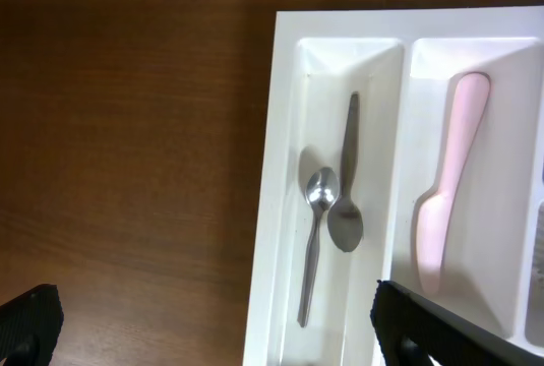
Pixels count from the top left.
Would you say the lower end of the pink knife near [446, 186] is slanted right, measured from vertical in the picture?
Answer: No
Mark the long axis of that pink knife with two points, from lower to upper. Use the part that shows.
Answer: [416, 289] and [478, 73]
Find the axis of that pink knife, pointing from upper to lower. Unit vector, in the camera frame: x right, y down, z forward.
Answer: x=-0.24, y=0.97, z=0.03
